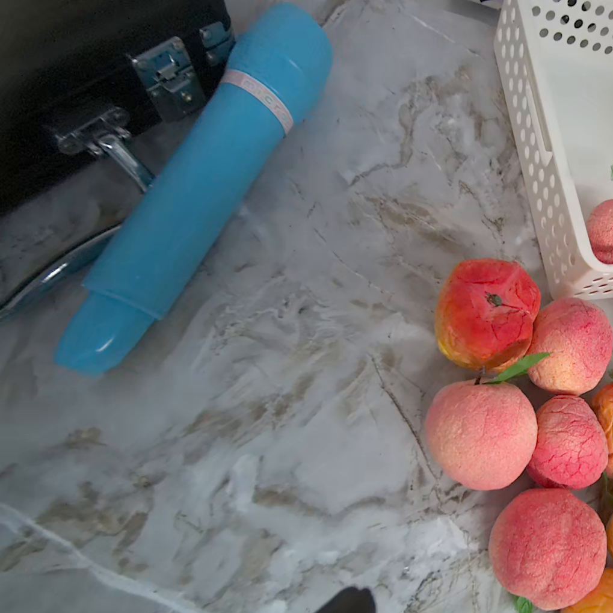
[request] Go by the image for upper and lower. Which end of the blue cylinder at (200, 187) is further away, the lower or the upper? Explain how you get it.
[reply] Ends: upper (312, 19); lower (78, 371)
Axis, lower to upper (right, down, forward): x=0.44, y=-0.88, z=0.19
Result: the upper end
